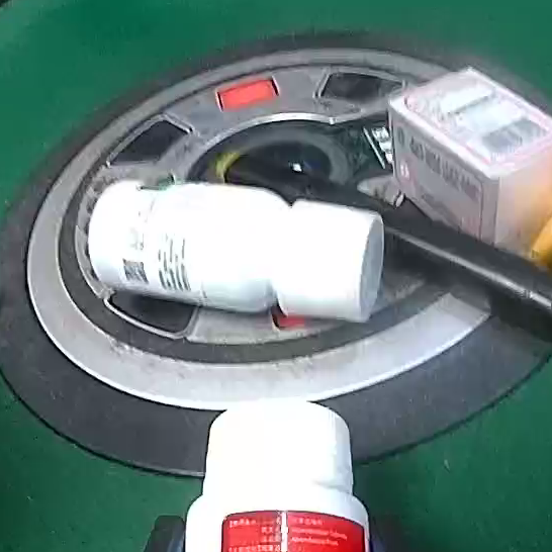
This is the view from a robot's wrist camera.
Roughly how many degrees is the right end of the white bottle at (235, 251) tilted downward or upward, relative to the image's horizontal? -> Down by 8°.
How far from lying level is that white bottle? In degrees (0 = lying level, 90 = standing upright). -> 4°.
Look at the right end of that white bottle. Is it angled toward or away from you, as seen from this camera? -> Toward.
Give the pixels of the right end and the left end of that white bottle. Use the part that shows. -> (383, 274) and (86, 233)
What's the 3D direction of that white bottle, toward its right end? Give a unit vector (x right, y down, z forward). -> x=0.94, y=0.15, z=-0.29
